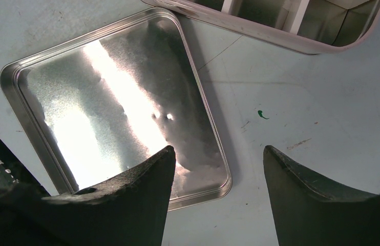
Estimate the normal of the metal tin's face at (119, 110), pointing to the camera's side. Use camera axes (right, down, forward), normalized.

(-0.20, 0.26, -0.95)

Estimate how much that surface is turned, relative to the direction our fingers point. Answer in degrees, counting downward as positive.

-36

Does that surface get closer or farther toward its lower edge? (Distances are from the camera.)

farther

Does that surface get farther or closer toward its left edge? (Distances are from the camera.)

farther

